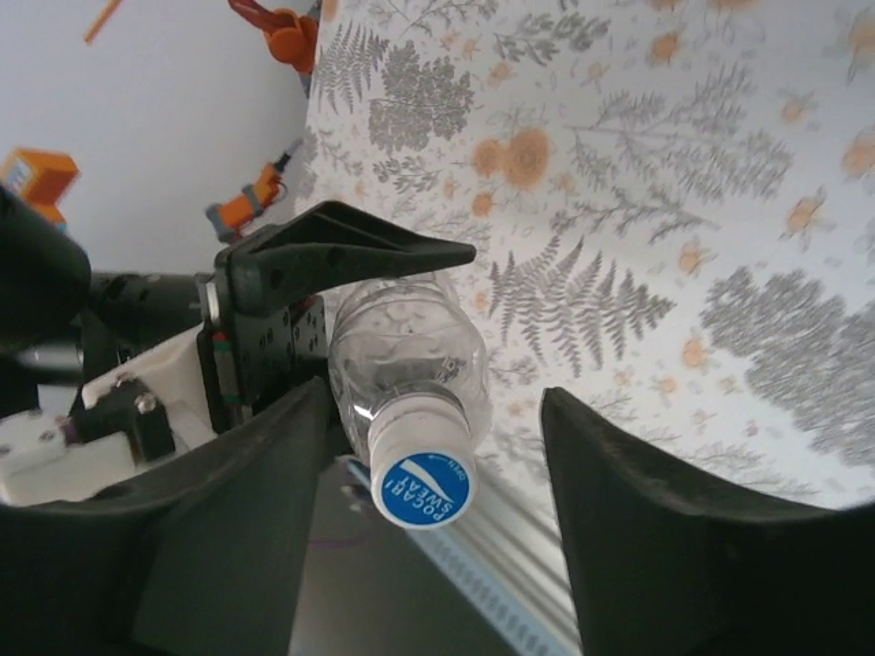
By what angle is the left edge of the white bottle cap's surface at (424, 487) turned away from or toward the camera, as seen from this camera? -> toward by 3°
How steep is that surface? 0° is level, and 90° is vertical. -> 54°
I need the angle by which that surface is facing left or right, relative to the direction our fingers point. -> right by 5°
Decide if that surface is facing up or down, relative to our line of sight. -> down
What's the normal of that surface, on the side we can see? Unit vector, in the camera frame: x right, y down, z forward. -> [0.06, 0.34, -0.94]
